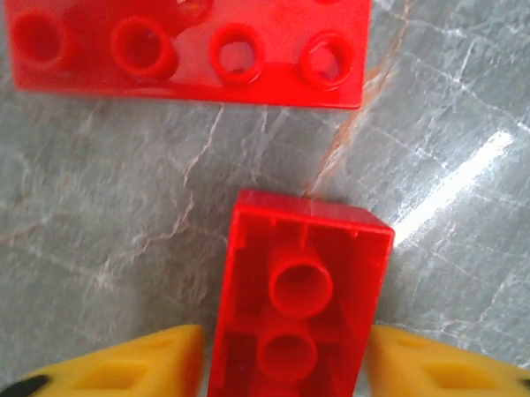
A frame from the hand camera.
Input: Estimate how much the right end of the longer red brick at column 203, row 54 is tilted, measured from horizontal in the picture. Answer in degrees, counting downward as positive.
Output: 2
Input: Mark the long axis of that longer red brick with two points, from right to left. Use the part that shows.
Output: column 367, row 61 and column 4, row 45
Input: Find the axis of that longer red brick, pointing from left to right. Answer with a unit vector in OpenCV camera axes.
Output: [1.00, 0.01, 0.05]
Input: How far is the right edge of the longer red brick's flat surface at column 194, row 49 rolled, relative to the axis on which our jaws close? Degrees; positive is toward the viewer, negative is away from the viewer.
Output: -5
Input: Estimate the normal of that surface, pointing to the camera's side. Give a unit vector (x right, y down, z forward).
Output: [0.03, 0.21, -0.98]
